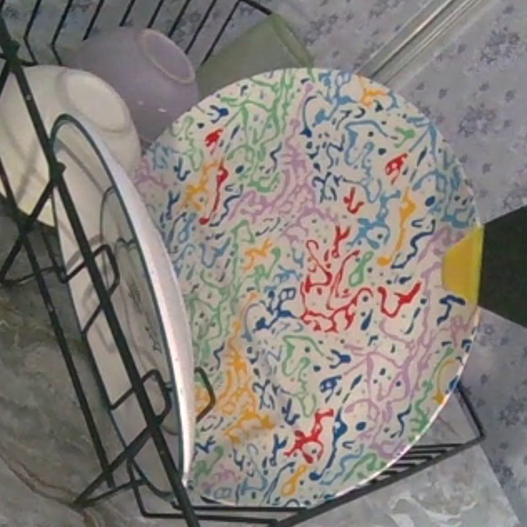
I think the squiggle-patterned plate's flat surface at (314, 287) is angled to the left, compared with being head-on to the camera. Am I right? yes
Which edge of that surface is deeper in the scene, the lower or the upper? upper
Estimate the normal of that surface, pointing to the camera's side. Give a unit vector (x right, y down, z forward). [-0.50, -0.20, -0.84]
